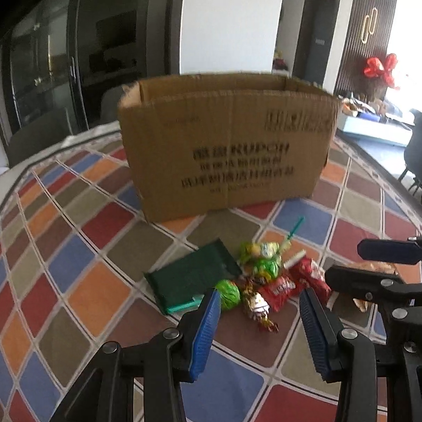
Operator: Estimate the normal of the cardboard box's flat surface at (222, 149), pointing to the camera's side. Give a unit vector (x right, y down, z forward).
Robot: (0.18, 0.70, -0.69)
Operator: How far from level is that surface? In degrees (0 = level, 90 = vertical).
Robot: 88°
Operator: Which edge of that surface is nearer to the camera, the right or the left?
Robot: left
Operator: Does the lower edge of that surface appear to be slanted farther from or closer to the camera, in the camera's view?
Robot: farther
